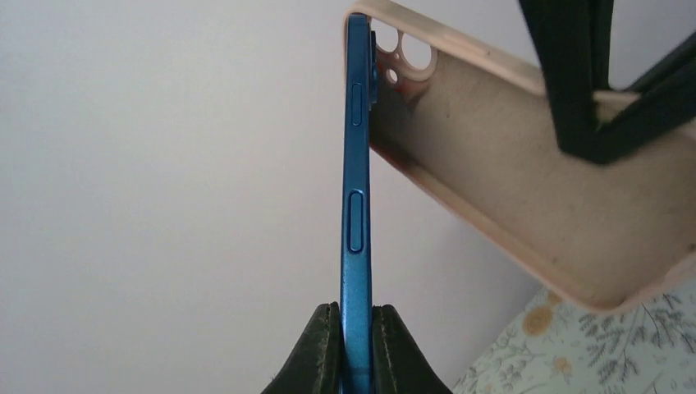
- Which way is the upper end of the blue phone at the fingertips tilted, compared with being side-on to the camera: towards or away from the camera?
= away
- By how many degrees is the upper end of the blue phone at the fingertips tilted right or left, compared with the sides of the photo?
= right by 1 degree
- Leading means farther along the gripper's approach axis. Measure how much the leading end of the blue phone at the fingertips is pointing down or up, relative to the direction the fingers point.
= up by 35 degrees
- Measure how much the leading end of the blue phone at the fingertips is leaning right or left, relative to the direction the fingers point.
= right by 2 degrees
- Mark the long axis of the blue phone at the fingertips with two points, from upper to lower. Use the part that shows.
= column 361, row 14 and column 354, row 393
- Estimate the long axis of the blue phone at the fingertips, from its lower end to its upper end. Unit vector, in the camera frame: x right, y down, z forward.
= [0.03, -0.87, 0.49]
